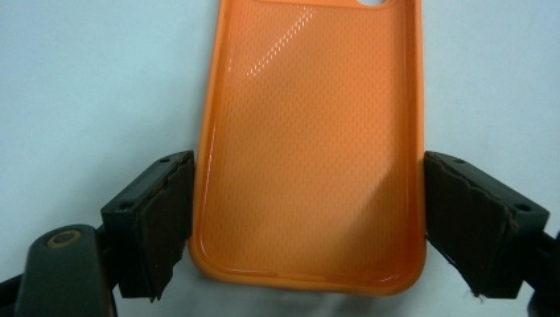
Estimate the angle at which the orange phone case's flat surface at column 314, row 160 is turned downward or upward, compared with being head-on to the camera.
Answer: 11° upward.
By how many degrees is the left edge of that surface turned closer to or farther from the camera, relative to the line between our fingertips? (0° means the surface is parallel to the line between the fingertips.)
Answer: 0°.
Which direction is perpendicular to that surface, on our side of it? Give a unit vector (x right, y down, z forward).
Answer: [0.00, -0.20, -0.98]
